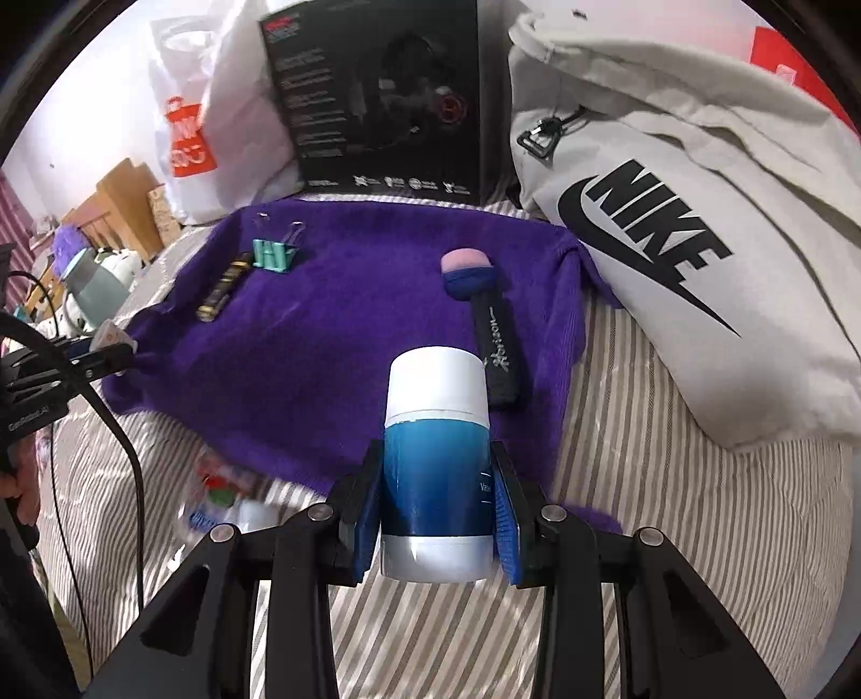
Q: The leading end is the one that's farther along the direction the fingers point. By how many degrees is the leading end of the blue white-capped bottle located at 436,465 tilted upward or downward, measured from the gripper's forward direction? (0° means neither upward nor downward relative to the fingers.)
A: 49 degrees upward
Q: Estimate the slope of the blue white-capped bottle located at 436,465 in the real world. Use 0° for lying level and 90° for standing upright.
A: 4 degrees
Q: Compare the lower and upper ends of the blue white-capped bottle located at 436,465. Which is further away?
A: The upper end
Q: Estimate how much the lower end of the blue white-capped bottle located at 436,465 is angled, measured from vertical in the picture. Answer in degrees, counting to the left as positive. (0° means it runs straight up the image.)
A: -1
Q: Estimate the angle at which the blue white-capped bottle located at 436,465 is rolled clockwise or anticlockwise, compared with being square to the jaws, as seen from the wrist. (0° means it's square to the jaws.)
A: 2 degrees anticlockwise
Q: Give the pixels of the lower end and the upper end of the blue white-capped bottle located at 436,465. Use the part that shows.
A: 438,583 and 433,346
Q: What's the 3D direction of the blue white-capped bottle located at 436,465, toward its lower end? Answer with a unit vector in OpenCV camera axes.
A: [0.01, 0.87, -0.49]
